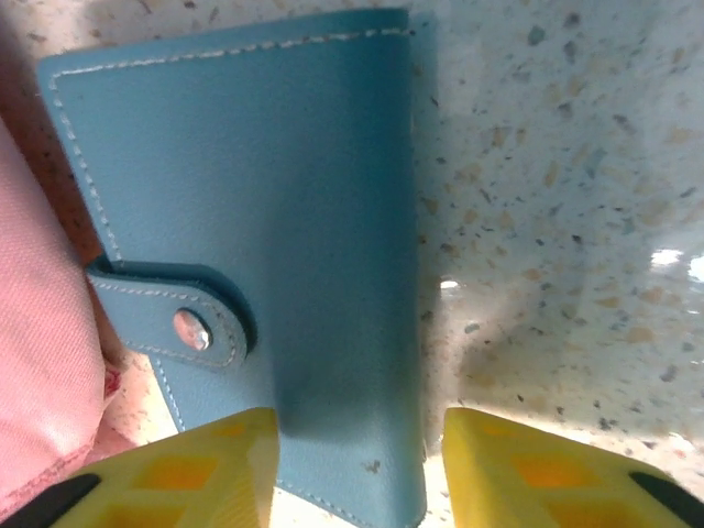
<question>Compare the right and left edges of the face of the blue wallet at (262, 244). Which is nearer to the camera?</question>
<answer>right</answer>
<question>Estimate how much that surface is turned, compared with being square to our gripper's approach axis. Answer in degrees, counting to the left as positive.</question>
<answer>22</answer>
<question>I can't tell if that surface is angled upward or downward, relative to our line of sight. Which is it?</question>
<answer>down</answer>
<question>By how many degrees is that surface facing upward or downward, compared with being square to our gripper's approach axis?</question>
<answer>3 deg down</answer>
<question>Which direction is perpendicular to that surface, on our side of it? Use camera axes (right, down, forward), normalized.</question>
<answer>[-0.39, 0.45, -0.81]</answer>
